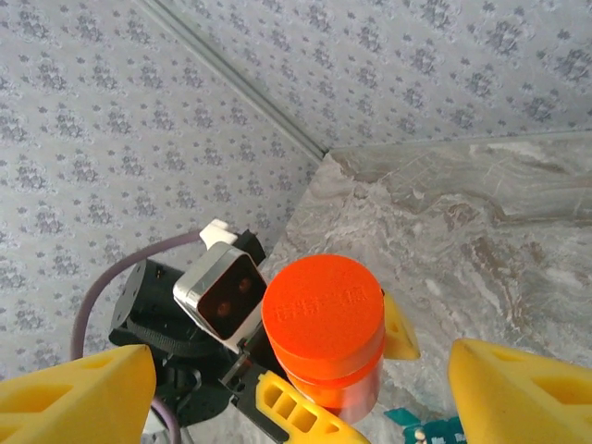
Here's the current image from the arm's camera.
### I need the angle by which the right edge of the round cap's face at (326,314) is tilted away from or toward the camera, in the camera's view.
Toward the camera by 5 degrees.

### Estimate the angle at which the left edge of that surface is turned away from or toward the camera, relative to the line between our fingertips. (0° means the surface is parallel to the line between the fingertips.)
Away from the camera by 7 degrees.

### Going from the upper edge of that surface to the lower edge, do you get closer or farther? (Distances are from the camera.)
Closer.

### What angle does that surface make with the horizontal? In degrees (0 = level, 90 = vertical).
36 degrees.

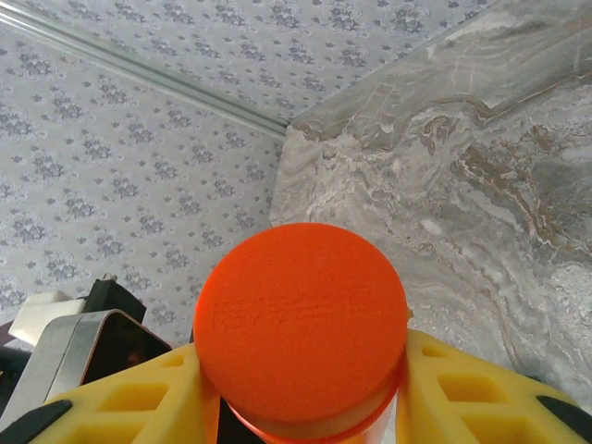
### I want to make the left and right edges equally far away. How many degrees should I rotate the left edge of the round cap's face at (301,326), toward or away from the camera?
Turn it toward the camera by 5 degrees.

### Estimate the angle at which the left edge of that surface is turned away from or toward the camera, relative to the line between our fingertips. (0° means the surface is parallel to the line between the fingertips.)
Away from the camera by 4 degrees.

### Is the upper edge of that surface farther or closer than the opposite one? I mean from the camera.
Farther.

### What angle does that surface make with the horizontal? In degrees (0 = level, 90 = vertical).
53 degrees.

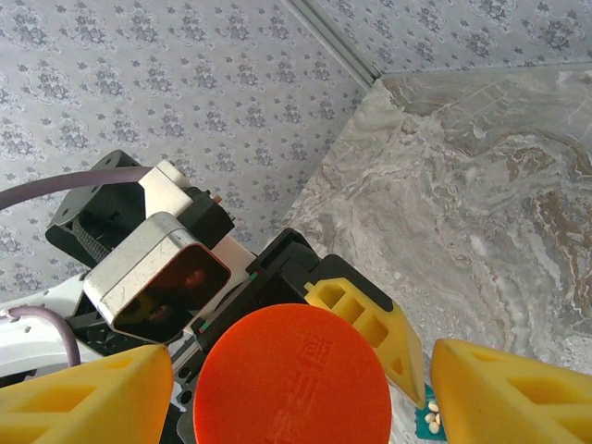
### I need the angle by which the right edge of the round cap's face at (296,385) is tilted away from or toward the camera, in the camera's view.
Toward the camera by 2 degrees.

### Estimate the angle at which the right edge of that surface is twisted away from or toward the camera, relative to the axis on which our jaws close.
Toward the camera by 1 degree.

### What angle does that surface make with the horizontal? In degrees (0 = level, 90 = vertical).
46 degrees.

